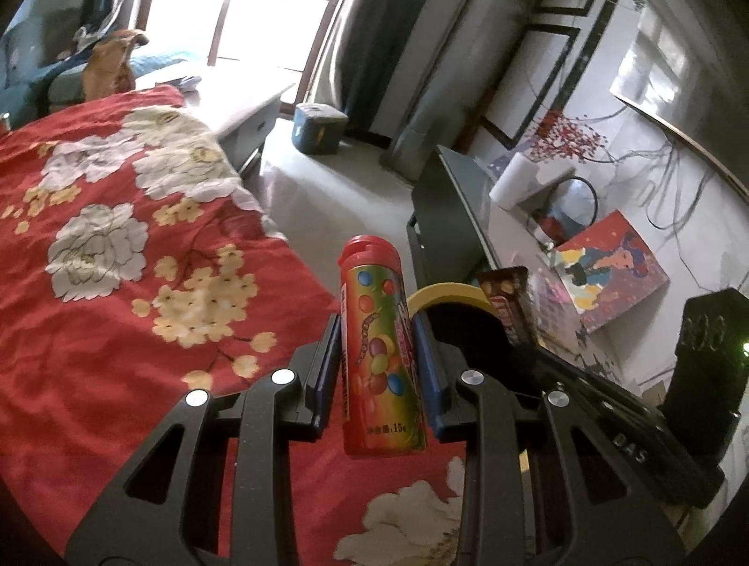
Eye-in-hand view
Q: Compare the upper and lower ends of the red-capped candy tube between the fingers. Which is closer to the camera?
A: lower
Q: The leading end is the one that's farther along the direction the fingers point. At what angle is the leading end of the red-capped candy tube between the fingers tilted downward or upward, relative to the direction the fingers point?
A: up by 39°
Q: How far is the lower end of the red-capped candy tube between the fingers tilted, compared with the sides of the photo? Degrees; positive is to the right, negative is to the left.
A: 6
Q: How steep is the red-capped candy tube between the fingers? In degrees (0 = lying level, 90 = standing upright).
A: 10°
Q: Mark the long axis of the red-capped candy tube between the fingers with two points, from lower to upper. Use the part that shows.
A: (387, 457) and (365, 235)
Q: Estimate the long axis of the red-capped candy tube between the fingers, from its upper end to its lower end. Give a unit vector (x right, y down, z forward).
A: x=0.09, y=0.86, z=-0.50
